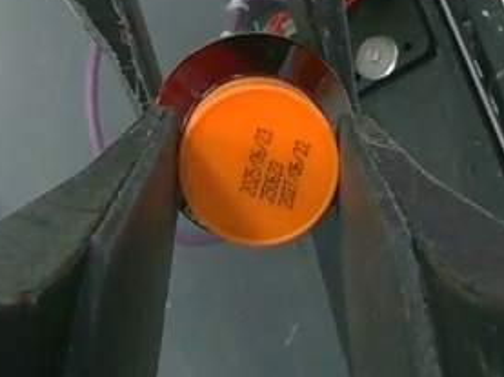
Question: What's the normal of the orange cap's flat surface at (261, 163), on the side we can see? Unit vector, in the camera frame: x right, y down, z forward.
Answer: x=-0.03, y=0.22, z=-0.97

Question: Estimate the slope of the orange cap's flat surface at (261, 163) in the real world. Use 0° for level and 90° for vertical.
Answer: 46 deg

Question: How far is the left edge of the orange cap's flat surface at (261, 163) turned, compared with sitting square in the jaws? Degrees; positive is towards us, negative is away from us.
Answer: 0

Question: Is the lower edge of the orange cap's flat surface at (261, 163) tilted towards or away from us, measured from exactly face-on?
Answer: away

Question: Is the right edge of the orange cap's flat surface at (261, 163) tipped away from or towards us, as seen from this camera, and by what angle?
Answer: 1 deg towards

